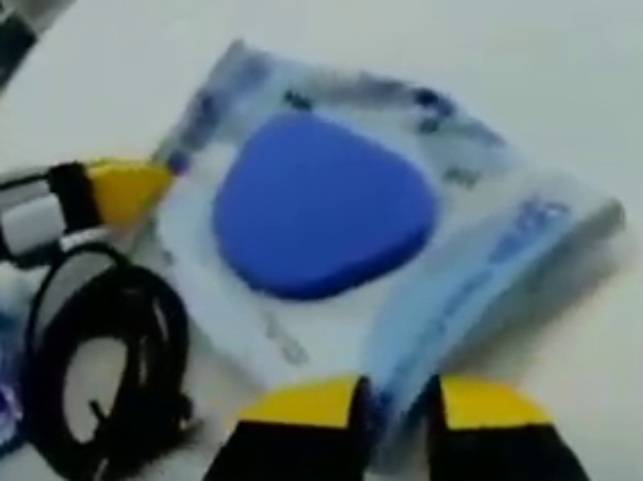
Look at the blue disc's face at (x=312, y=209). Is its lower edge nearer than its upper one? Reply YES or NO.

YES

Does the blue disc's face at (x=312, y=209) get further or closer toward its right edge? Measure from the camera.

closer

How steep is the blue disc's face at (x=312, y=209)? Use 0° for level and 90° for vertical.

2°

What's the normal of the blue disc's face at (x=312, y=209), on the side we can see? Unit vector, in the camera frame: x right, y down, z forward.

(-0.45, -0.54, -0.71)

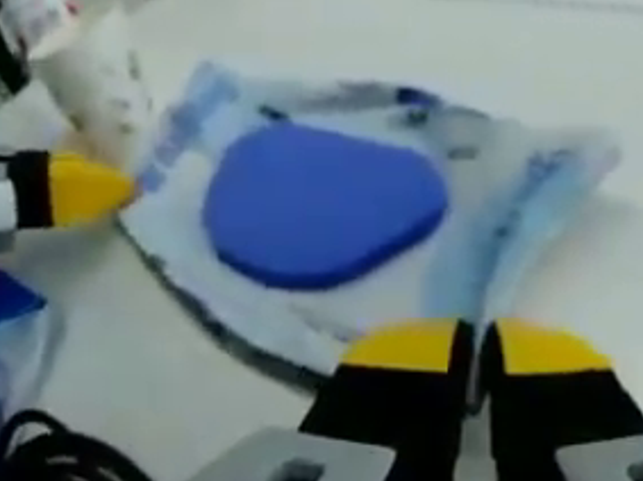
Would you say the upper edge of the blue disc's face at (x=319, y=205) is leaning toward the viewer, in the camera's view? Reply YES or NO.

NO

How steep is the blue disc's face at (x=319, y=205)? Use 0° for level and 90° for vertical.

1°

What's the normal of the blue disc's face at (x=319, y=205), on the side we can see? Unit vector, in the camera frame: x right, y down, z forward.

(-0.33, -0.63, -0.70)

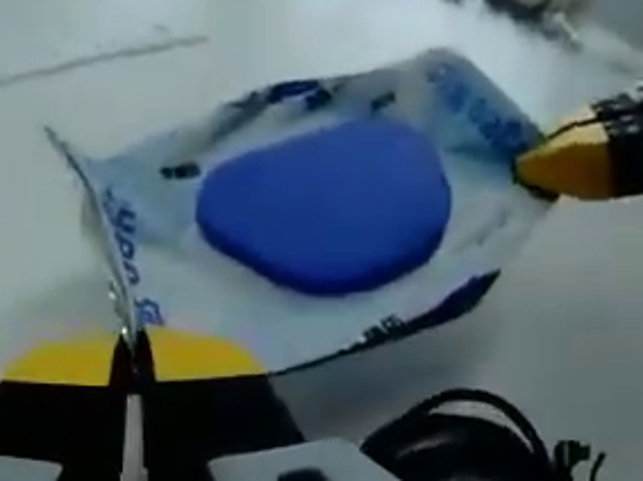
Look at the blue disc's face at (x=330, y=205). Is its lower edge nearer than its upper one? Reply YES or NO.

YES

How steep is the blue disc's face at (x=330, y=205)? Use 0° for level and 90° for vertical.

12°

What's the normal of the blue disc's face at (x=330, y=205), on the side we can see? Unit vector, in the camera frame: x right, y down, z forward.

(0.24, -0.57, -0.78)

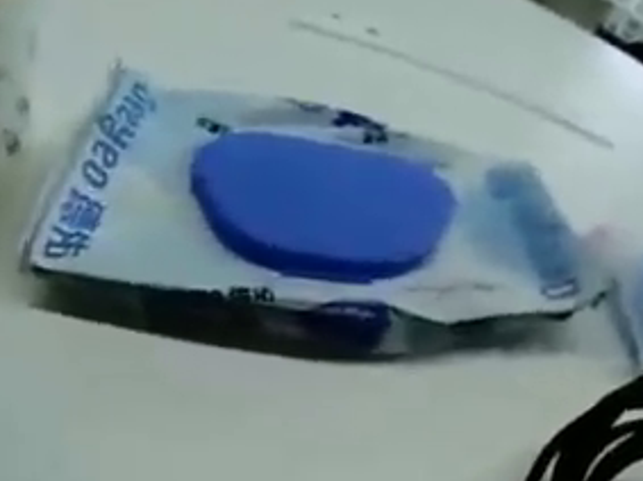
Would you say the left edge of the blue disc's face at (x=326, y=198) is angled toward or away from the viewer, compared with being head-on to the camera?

toward the viewer

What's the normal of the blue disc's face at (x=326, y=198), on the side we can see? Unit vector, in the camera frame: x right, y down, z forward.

(0.22, -0.71, -0.67)

